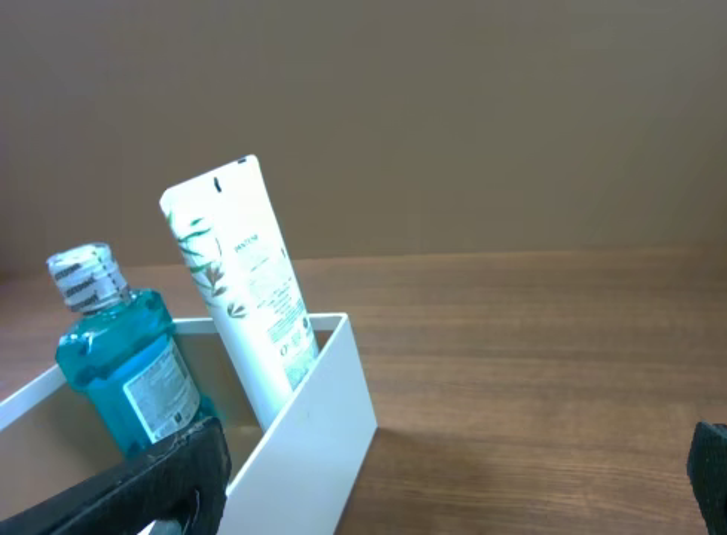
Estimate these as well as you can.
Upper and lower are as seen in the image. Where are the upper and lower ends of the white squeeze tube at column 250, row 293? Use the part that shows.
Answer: column 207, row 164 and column 292, row 418
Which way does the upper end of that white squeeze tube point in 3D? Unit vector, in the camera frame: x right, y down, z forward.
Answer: (-0.23, -0.93, -0.28)
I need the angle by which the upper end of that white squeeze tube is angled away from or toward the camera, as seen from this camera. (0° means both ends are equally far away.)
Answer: toward by 17°
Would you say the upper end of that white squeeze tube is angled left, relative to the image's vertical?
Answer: yes
